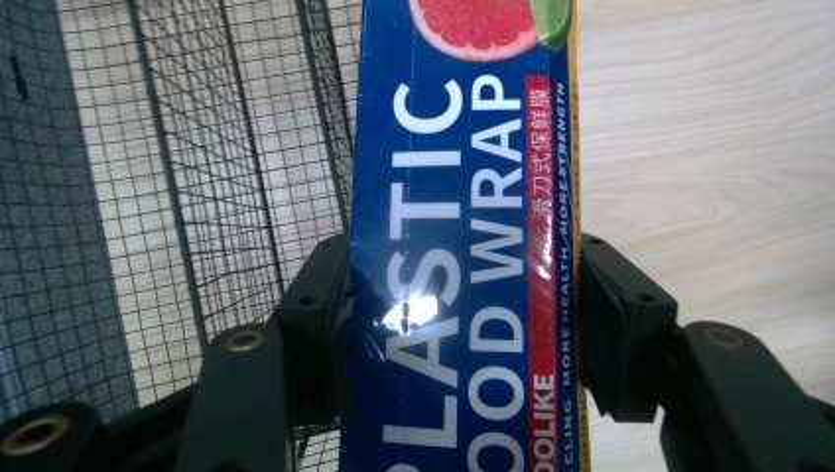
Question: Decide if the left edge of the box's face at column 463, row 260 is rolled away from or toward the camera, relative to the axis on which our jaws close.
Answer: Away

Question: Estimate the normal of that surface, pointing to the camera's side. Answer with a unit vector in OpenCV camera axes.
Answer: x=-0.15, y=-0.14, z=-0.98

